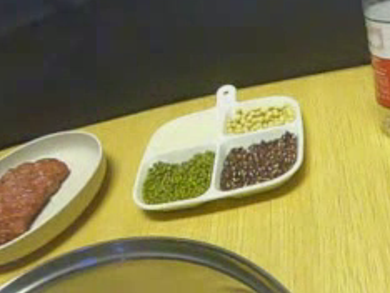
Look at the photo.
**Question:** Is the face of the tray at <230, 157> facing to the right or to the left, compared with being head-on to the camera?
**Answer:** Left.

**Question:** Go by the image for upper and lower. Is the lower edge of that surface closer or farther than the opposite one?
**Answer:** Closer.

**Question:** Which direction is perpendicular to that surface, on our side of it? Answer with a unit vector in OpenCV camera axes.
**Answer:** x=-0.35, y=-0.80, z=-0.49

